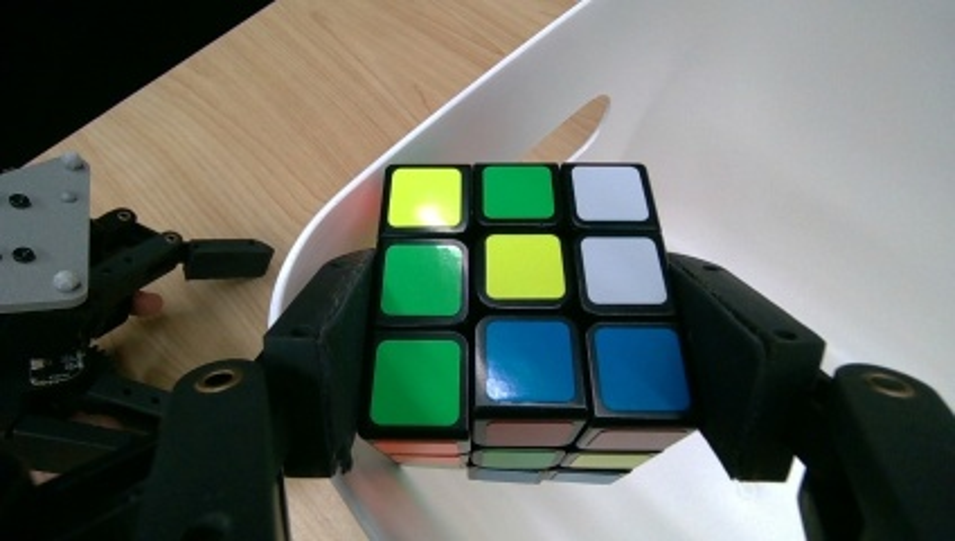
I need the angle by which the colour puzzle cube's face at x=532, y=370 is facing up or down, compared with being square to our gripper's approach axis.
45° up
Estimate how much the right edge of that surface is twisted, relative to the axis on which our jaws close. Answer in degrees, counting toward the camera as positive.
1
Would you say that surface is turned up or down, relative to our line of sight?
up
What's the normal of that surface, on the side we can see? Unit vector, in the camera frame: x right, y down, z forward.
[0.00, -0.45, -0.89]
